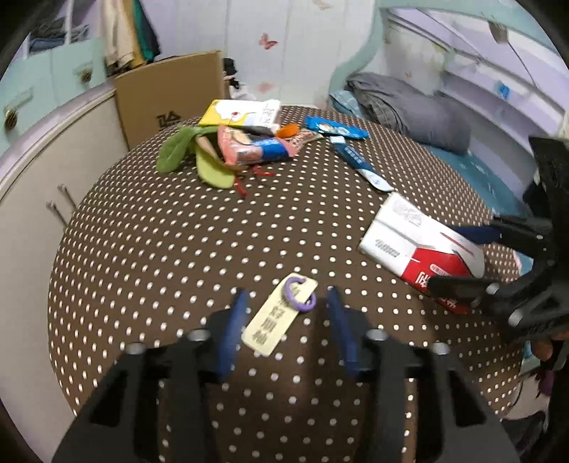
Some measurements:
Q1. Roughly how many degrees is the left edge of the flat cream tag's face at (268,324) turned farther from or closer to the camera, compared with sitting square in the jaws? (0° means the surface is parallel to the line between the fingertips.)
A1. closer by 2°

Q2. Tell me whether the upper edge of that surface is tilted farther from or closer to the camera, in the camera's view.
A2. farther

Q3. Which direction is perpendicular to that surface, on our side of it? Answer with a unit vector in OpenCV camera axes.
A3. (0.04, -0.66, -0.75)

